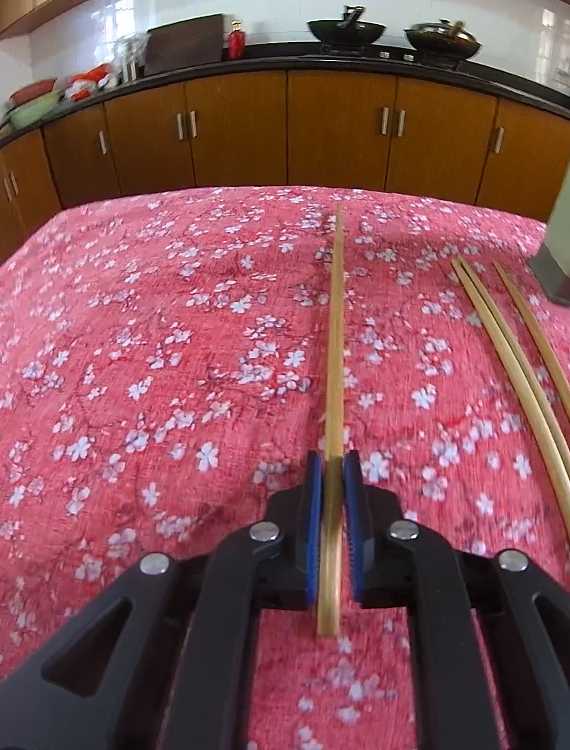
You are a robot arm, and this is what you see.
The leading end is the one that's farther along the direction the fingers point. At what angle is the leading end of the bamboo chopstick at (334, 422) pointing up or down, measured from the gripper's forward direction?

35 degrees up

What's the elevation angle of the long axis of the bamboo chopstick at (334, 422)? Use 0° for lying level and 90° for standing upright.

1 degree

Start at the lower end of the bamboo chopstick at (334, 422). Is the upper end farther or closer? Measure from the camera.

Farther

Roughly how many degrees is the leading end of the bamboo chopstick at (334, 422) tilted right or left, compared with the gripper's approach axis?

2 degrees right

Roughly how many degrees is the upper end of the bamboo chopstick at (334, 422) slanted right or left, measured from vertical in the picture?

1 degree right

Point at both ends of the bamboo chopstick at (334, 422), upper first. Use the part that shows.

(338, 205) and (329, 636)

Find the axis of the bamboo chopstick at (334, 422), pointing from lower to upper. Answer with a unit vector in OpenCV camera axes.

x=0.10, y=-0.77, z=0.63

